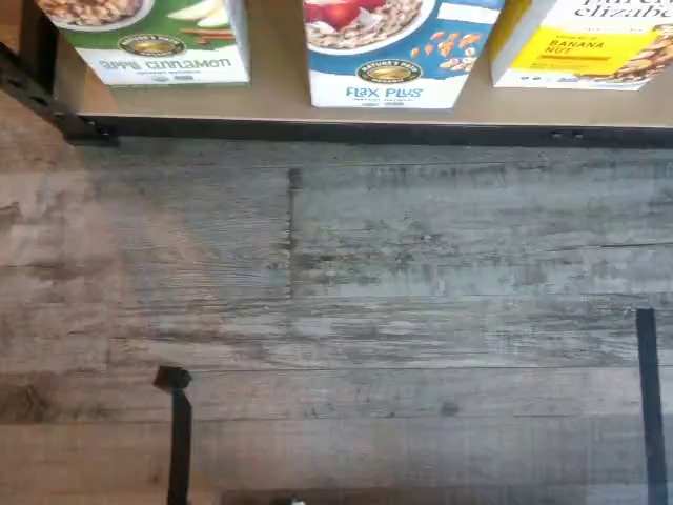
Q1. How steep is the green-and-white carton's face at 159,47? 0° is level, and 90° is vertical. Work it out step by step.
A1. Normal (right, down, forward): (0.04, 0.99, -0.13)
Up: (-0.01, -0.09, -1.00)
Result: 88 degrees

